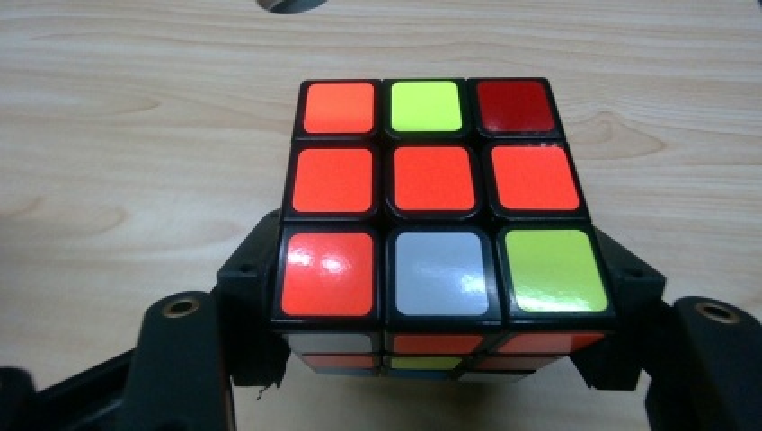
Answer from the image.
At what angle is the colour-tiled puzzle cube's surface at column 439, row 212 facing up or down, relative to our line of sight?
28 degrees up
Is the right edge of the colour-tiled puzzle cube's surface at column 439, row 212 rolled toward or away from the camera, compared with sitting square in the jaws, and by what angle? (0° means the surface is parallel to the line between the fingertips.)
2 degrees toward
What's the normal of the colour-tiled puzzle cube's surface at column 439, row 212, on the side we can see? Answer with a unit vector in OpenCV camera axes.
x=-0.03, y=-0.45, z=-0.89
